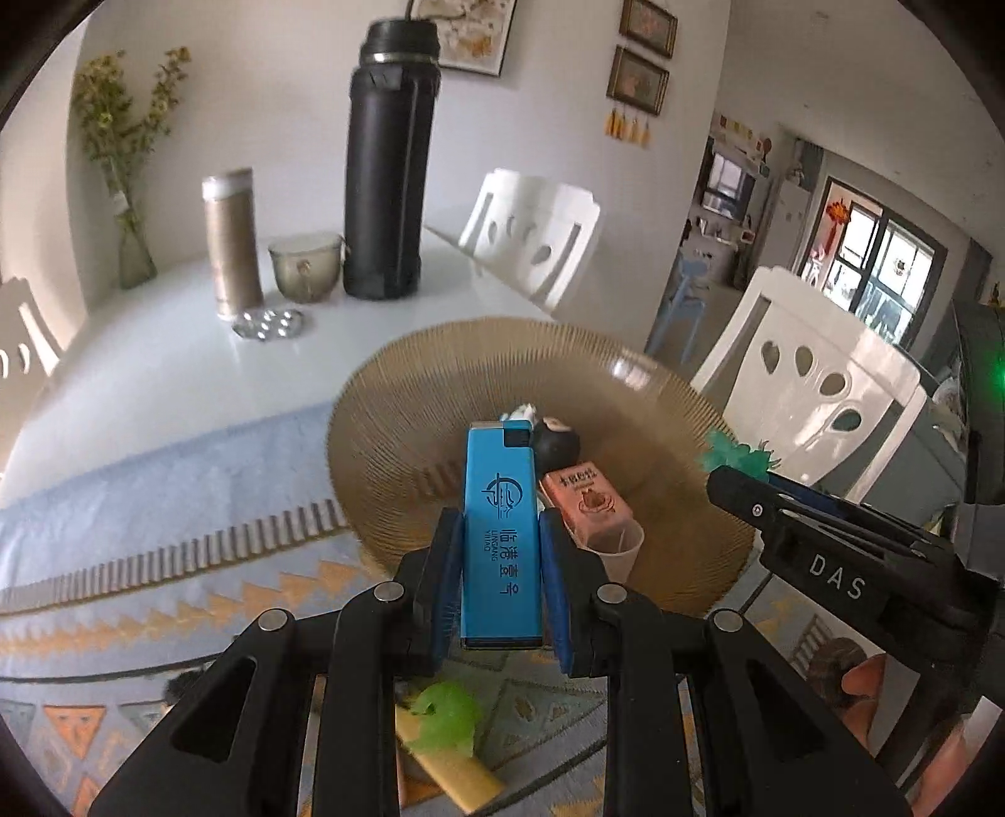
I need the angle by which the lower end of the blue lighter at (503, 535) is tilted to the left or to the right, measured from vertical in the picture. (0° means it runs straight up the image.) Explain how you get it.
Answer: Ends: lower (503, 649); upper (502, 420)
Result: 0 degrees
